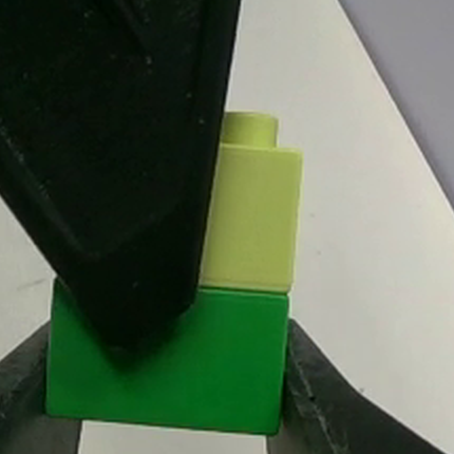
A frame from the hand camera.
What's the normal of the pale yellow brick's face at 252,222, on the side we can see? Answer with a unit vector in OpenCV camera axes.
x=0.30, y=0.05, z=-0.95
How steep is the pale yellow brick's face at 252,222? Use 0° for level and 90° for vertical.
30°
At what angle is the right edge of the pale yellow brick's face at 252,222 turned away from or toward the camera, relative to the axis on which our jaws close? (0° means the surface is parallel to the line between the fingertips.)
away by 17°
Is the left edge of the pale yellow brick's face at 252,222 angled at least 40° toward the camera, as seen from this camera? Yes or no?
no
